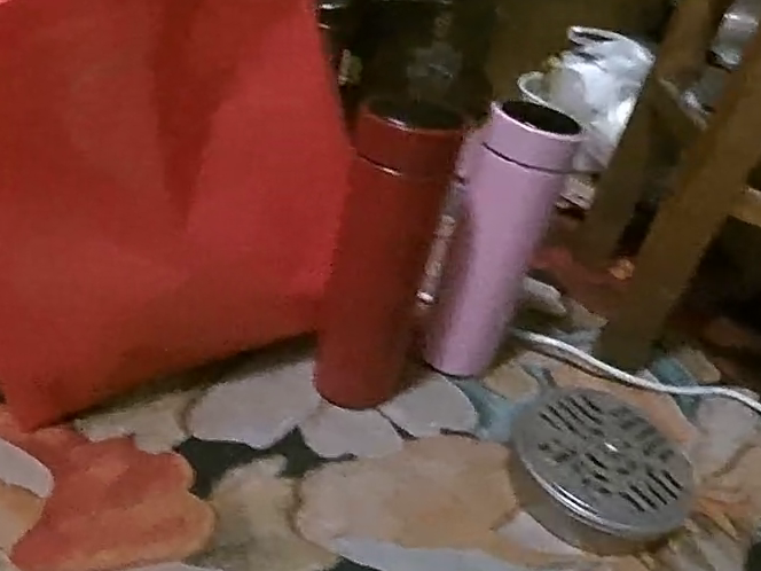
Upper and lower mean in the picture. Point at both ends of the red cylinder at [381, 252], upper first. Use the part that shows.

[413, 99] and [354, 409]

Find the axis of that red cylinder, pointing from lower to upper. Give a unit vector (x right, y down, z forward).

[0.14, -0.83, -0.55]

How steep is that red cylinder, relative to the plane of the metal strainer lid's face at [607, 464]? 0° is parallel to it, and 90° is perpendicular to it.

88°.

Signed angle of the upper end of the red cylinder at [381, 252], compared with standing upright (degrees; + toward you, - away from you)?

0

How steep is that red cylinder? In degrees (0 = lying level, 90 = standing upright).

88°.

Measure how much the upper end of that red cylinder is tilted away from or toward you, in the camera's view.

32° toward me.

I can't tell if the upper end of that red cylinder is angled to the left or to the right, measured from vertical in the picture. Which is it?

To the right.

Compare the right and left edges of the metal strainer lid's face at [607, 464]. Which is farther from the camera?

The right edge.

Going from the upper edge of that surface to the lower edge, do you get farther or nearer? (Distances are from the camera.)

Nearer.

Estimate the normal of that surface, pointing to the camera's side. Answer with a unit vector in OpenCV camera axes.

[0.17, -0.83, -0.53]

